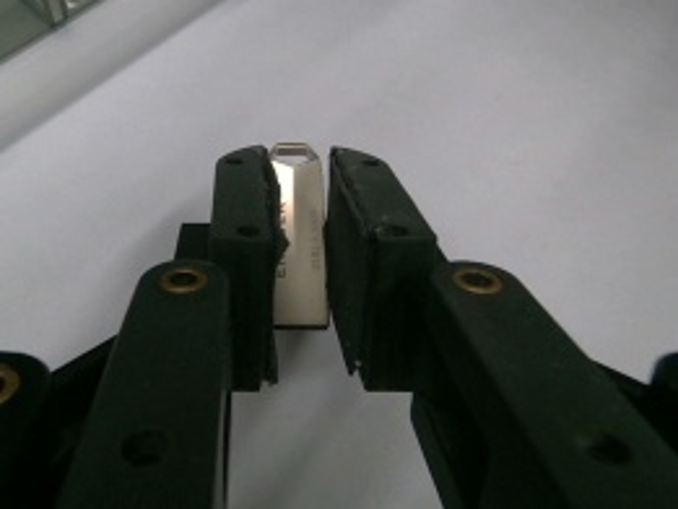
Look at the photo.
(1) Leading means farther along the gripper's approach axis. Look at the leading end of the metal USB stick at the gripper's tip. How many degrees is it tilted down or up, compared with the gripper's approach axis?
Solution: 48° up.
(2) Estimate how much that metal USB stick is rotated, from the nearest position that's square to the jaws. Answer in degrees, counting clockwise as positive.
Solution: 3
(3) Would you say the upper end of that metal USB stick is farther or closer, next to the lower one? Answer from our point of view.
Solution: Farther.
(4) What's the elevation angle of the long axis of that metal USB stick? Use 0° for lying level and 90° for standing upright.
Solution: 3°.
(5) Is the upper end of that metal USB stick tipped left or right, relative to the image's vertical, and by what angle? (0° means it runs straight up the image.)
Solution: 1° right.
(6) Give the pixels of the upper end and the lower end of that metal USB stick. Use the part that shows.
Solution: (303, 143) and (301, 328)
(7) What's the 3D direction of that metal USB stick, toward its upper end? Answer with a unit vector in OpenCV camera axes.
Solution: x=-0.01, y=-0.95, z=0.32
